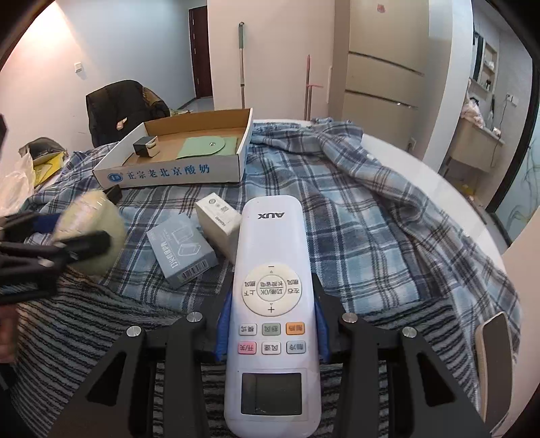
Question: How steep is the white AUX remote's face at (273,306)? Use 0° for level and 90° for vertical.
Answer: 6°.

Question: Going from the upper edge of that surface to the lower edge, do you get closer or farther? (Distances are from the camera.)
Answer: Closer.

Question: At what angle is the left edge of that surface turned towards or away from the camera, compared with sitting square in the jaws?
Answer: Away by 6°.

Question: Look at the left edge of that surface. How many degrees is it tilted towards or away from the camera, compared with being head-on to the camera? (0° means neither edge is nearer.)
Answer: Away by 5°.

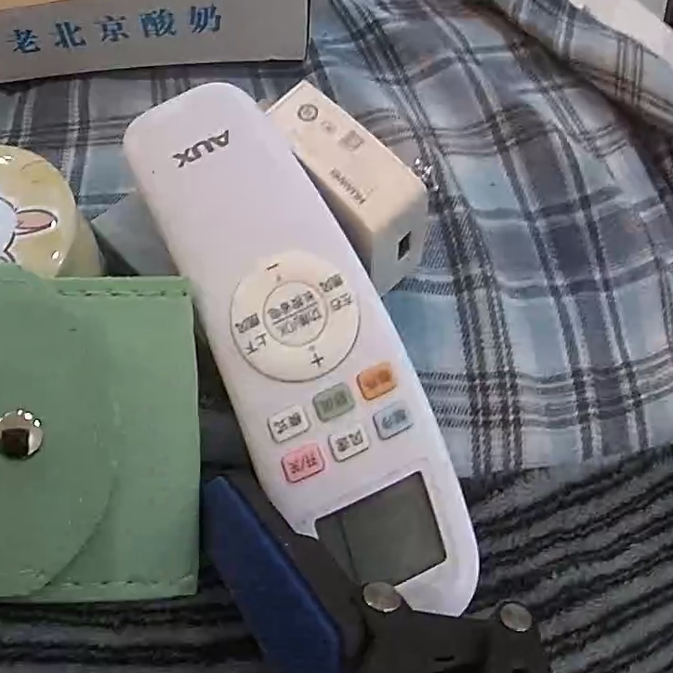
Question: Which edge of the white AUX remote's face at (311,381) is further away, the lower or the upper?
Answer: Upper.

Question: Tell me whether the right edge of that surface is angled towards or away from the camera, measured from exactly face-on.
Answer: Away.

